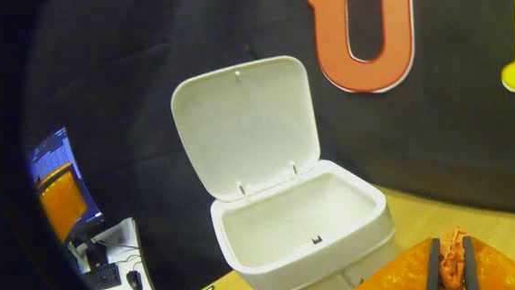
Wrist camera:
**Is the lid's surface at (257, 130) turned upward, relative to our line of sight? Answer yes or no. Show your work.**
Normal (right, down, forward): (0.21, 0.33, -0.92)
Result: no

